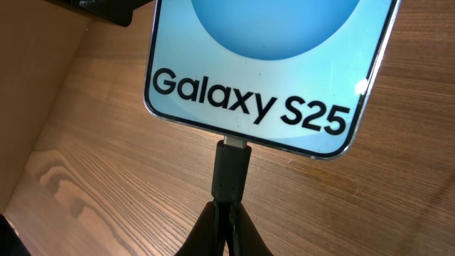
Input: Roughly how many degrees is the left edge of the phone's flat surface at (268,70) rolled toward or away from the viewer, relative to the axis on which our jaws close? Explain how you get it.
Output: Normal (right, down, forward): x=-0.22, y=0.10, z=-0.97
Line between the fingertips: x=1.00, y=0.01, z=0.00
Result: away by 13°
